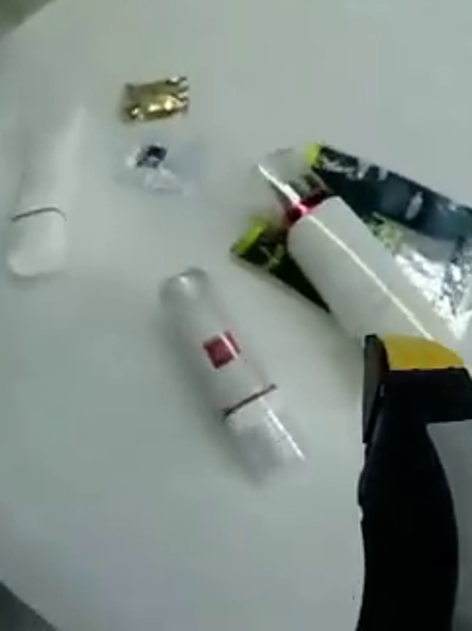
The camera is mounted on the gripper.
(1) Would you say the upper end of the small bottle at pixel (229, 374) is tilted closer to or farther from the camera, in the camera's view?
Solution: Farther from the camera.
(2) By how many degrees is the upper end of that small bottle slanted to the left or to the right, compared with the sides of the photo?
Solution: To the left by 29 degrees.
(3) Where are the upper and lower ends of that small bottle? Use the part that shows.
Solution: (174, 276) and (283, 470)
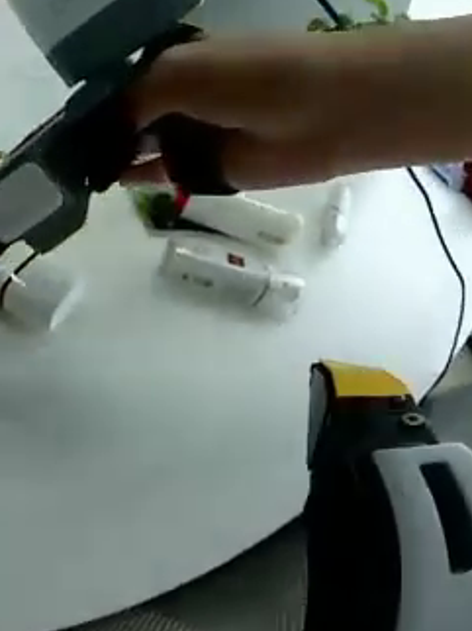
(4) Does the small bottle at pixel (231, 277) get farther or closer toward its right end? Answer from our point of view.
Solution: Farther.
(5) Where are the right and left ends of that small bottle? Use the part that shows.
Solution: (298, 301) and (163, 251)
